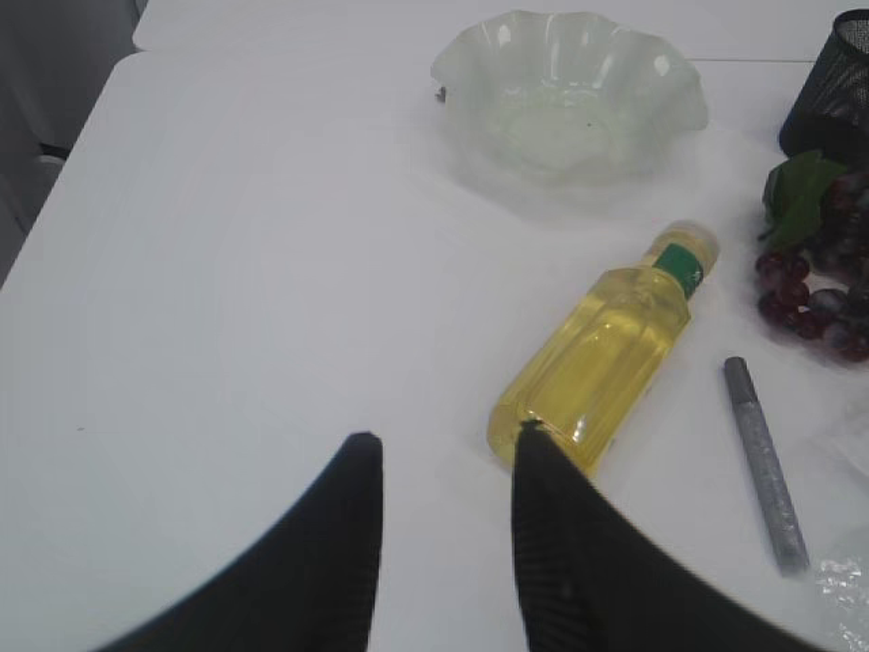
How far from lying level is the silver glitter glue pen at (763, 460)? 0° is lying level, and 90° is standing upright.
3°
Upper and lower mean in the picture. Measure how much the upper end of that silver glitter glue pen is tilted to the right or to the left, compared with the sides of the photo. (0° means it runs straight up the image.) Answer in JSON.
{"direction": "left", "degrees": 17}
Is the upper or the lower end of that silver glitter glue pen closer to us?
Lower
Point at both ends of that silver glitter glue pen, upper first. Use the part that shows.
(730, 357) and (797, 573)
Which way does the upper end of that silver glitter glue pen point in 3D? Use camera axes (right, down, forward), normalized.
x=0.00, y=-0.82, z=0.57
